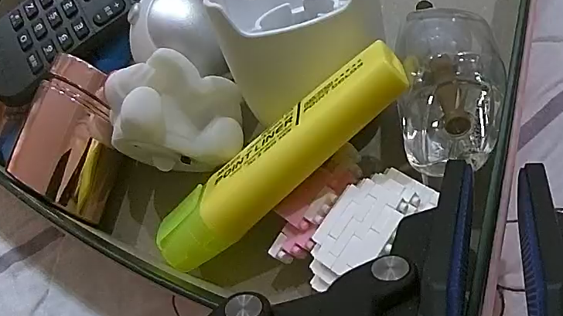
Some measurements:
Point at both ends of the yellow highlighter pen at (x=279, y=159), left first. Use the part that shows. (x=167, y=263) and (x=397, y=58)
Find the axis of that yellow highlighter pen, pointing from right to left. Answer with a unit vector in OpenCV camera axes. [-0.69, 0.60, 0.40]
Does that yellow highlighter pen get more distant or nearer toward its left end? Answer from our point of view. more distant
